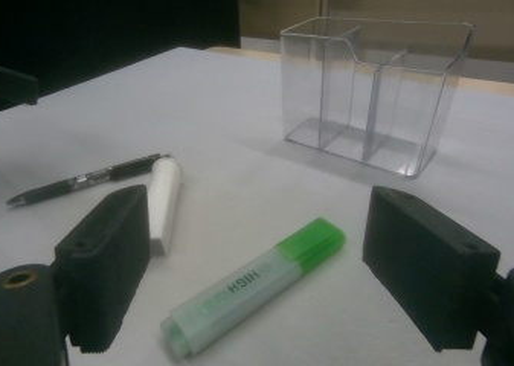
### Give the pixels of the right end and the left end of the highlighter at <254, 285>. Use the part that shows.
<339, 226> and <165, 346>

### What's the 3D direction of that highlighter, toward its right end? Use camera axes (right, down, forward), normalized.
(0.77, -0.40, 0.51)

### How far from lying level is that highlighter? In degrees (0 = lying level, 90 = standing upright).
1°

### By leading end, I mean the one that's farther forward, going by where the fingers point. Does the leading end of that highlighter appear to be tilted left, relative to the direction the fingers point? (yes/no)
no

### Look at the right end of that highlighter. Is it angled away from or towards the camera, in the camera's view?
away

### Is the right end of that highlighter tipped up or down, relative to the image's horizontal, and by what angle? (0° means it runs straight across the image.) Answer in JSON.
{"direction": "up", "degrees": 34}

